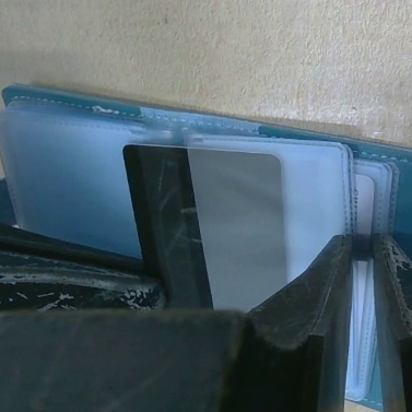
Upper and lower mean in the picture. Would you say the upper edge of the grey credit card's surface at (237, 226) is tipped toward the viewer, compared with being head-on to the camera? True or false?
true

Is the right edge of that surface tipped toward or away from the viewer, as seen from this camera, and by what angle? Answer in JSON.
{"direction": "toward", "degrees": 28}

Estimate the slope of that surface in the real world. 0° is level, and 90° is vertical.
7°

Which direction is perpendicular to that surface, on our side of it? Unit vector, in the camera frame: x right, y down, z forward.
x=-0.46, y=0.42, z=-0.78

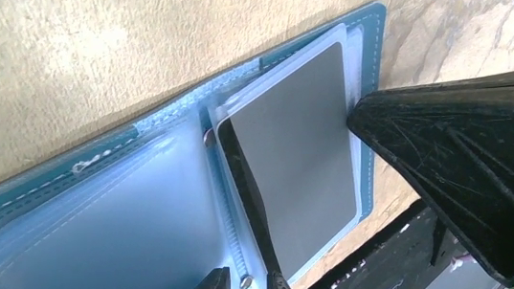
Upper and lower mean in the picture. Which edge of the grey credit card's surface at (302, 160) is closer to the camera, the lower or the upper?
upper

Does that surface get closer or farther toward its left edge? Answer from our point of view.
closer

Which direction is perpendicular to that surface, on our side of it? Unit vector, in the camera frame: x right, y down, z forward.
x=0.66, y=0.30, z=-0.69

